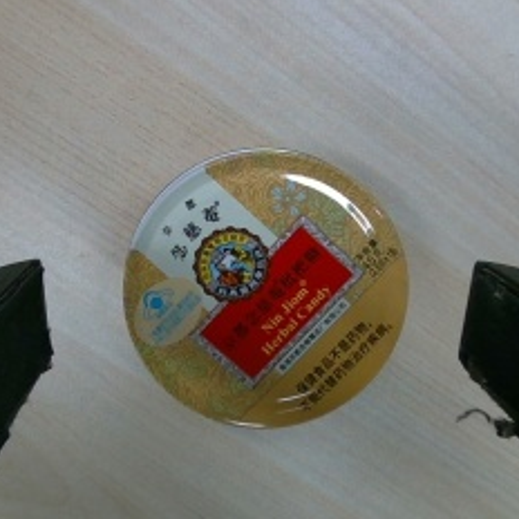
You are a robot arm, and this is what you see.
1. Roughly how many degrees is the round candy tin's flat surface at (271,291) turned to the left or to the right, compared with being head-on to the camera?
8° to the right.
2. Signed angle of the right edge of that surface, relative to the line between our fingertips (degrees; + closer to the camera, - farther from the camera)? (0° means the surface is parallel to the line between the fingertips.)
0
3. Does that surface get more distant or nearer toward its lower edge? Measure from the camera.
More distant.
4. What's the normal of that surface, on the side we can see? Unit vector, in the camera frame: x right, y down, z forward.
x=0.11, y=0.18, z=-0.98
